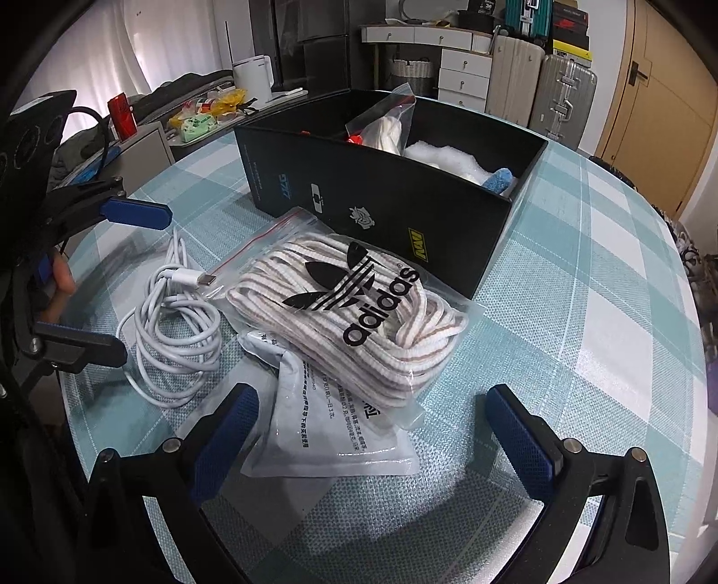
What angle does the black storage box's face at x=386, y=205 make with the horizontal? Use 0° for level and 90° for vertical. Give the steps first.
Normal (right, down, forward): x=-0.63, y=0.61, z=-0.48
Up: x=-0.04, y=-0.61, z=-0.79
Result: 88 degrees.
